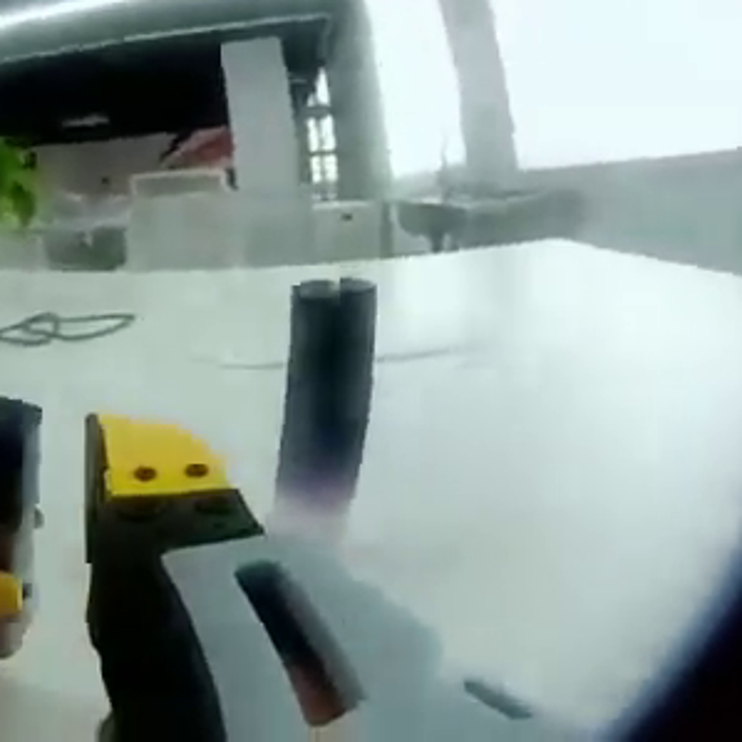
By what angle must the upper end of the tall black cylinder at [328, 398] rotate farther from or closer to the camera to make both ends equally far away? turn it farther from the camera by 23 degrees
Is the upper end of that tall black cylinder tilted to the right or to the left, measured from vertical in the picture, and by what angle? to the right by 5 degrees
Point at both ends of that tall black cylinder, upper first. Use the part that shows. [333, 280] and [311, 515]
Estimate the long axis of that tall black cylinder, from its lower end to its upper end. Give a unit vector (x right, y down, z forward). (0.03, -0.94, -0.33)
